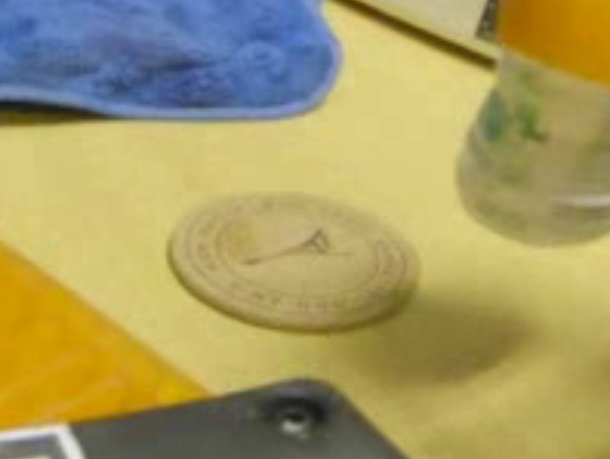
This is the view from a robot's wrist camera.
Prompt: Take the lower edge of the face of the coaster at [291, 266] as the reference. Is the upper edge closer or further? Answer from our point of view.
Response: further

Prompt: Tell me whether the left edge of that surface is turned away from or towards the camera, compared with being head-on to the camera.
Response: towards

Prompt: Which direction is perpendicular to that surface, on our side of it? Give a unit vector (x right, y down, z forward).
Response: x=0.27, y=-0.81, z=-0.52

